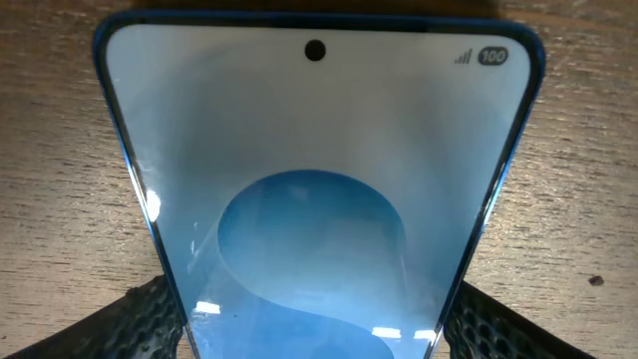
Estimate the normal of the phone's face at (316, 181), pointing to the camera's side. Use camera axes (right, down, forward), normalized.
(-0.03, 0.51, -0.86)

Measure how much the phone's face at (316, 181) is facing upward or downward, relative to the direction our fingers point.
down by 5°

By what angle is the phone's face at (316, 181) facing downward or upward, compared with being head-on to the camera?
down by 31°

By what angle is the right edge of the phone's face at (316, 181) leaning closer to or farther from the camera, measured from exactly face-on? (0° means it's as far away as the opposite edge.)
closer by 2°

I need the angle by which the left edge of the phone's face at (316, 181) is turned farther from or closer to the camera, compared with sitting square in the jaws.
farther by 1°

